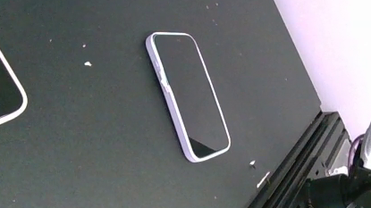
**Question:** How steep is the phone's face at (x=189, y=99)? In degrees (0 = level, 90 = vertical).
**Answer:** 1 degree

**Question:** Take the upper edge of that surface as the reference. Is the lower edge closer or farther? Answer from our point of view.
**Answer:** Closer

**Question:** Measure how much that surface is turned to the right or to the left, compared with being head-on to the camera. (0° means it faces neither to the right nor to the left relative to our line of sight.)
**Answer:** 48 degrees right

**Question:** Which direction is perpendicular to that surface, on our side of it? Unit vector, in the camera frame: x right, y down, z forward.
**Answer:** (0.70, -0.31, -0.65)

